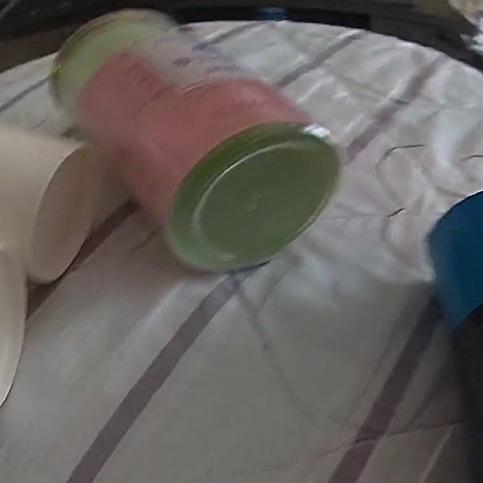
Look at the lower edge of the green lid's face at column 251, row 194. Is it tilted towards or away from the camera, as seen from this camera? away
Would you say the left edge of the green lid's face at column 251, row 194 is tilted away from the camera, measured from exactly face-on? no
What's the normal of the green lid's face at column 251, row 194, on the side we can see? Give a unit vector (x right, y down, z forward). [0.49, 0.62, -0.61]
